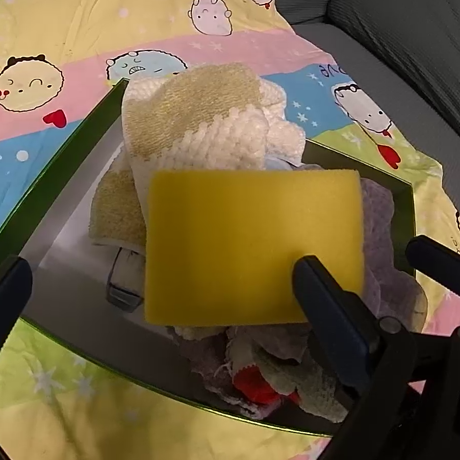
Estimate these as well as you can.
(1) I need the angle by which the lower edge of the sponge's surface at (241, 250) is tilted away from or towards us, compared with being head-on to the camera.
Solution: 2° towards us.
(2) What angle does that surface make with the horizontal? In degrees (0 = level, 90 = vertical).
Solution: 23°.
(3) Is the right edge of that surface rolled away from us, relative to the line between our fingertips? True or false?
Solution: False.
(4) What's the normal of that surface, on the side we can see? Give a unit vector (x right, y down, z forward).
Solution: (0.06, -0.09, -0.99)
